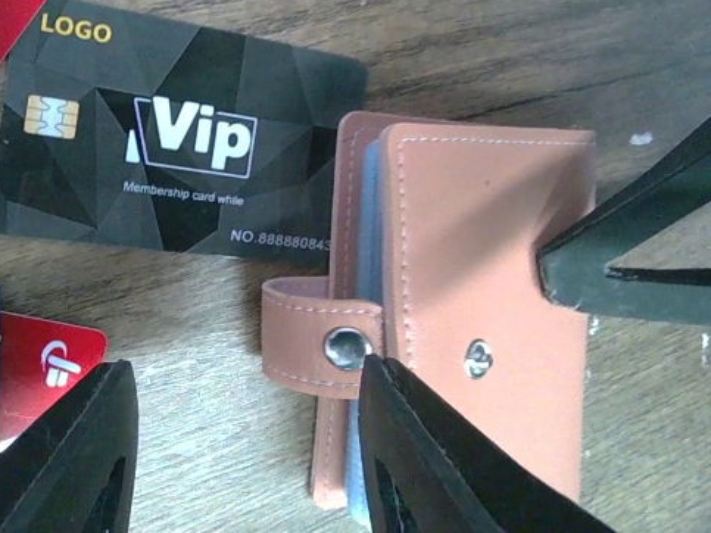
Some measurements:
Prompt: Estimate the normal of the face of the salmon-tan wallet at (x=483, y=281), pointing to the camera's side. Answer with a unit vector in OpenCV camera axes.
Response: x=0.57, y=0.15, z=-0.81

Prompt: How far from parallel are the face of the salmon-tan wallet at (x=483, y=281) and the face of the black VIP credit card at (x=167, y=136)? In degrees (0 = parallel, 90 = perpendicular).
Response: 8 deg

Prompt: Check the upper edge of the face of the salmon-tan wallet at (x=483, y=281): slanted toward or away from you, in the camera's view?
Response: toward me

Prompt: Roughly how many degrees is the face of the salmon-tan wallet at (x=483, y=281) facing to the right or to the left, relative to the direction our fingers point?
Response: 26 deg to the right

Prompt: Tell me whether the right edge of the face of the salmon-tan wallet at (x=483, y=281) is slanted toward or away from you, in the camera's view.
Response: away from me

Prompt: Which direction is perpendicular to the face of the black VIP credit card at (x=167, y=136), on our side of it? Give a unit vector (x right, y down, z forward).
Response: x=0.45, y=0.19, z=-0.87

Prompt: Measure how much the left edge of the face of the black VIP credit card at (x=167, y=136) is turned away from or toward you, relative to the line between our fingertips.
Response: 16 deg toward me

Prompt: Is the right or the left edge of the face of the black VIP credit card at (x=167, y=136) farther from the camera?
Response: the right edge

